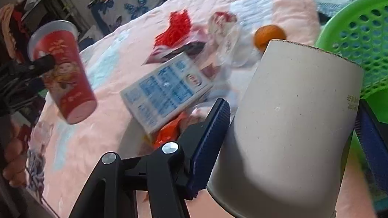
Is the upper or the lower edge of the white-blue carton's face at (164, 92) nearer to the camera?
Lower.
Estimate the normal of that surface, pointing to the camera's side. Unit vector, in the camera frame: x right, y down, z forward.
[0.12, -0.34, -0.93]
